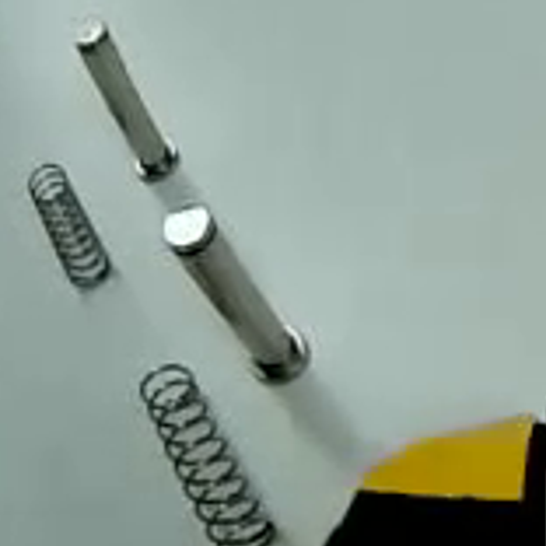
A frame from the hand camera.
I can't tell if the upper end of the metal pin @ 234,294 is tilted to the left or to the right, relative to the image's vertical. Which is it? left
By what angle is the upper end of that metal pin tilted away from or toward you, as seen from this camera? 51° toward
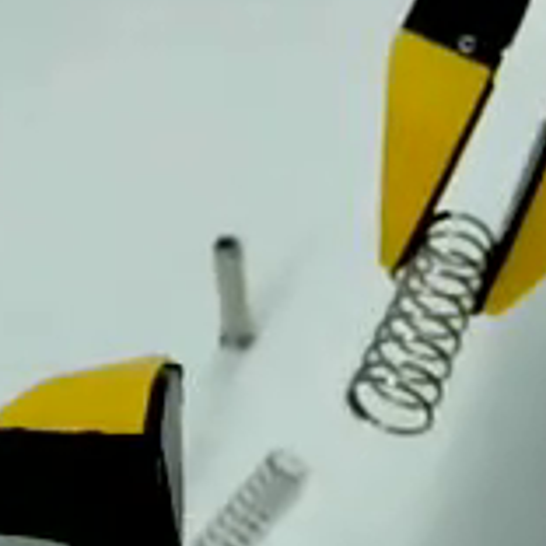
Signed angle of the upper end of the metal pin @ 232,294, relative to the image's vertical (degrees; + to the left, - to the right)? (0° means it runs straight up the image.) 5
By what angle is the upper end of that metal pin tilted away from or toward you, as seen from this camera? 47° toward
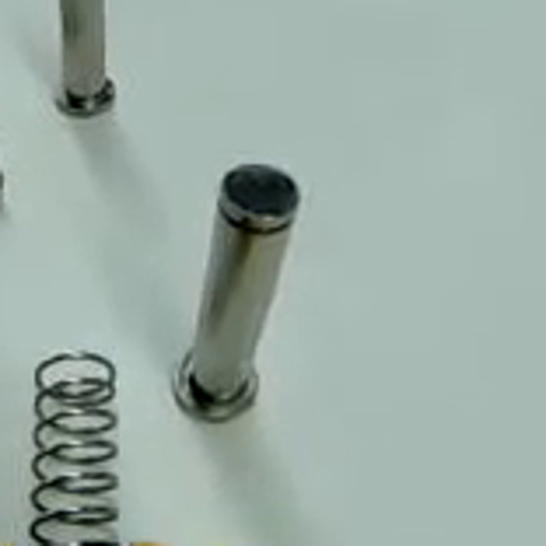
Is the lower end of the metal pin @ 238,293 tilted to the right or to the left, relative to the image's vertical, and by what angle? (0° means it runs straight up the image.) 13° left
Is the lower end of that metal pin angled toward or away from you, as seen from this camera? away
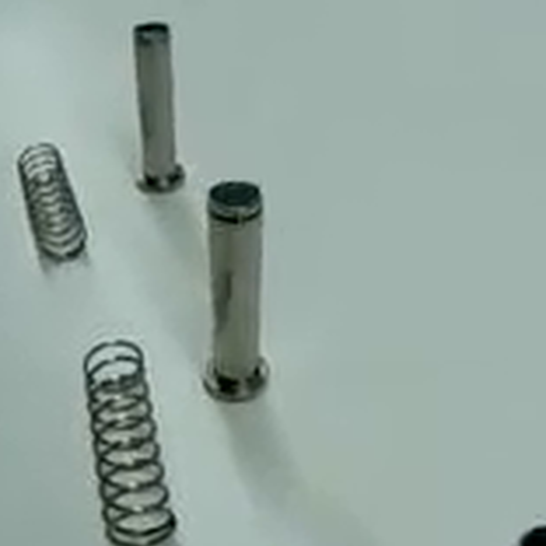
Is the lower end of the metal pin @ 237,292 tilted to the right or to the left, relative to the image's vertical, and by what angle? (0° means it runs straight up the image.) 1° right
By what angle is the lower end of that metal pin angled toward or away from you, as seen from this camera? 45° away
